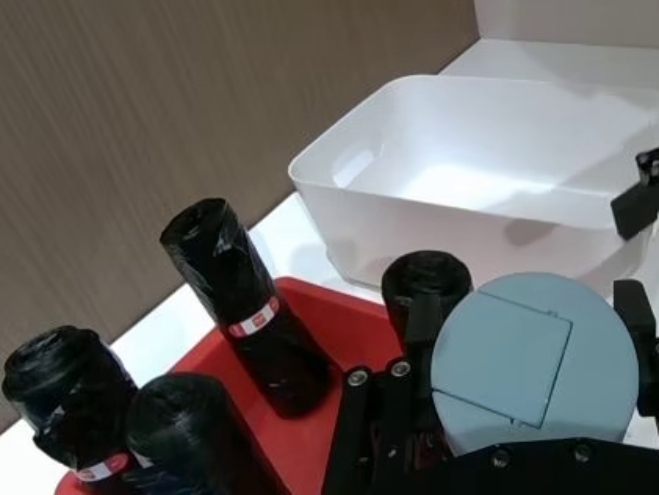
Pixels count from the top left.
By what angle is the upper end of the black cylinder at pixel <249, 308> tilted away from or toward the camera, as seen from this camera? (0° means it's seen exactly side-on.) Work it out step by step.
Ends: upper <185, 209>; lower <313, 407>
Axis, lower to upper (right, down, forward): (-0.42, -0.76, -0.50)
Result: toward by 32 degrees

